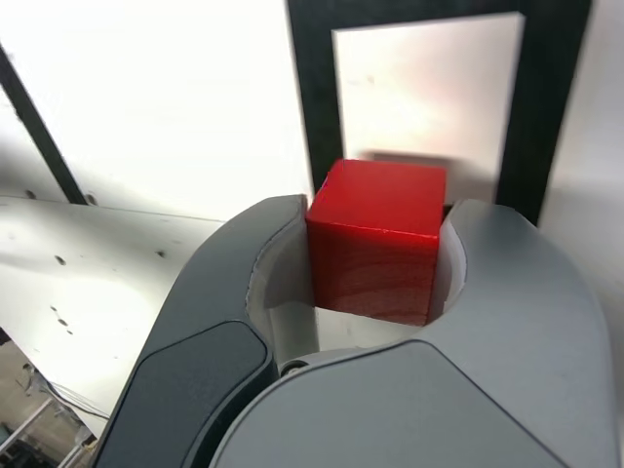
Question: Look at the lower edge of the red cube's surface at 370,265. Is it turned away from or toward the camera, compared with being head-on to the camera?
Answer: away

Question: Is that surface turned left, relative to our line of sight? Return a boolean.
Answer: true

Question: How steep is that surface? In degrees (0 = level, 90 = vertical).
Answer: 6 degrees

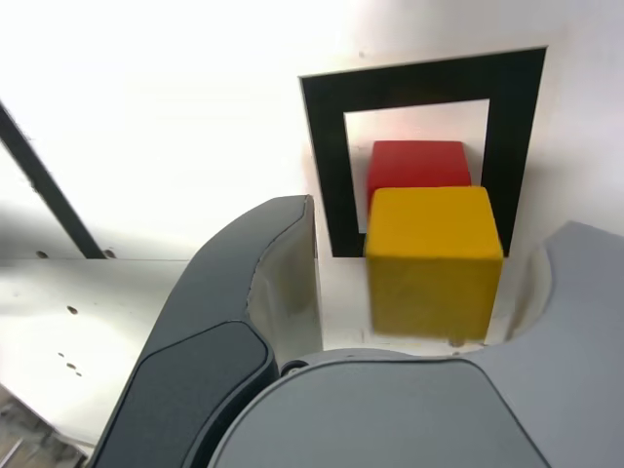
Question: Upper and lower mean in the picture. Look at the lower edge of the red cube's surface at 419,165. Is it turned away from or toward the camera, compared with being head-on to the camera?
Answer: toward

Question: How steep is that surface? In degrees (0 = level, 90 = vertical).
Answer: 90 degrees

